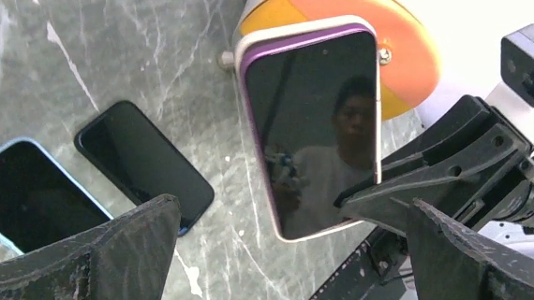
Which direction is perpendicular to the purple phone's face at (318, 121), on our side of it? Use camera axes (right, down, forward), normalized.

(0.24, 0.60, -0.77)

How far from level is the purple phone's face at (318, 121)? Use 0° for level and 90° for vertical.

54 degrees

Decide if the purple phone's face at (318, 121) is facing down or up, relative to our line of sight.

Down

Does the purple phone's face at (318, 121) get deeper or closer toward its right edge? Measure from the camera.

Deeper

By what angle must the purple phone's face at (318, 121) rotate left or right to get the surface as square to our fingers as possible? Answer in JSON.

{"turn": "left", "degrees": 19}

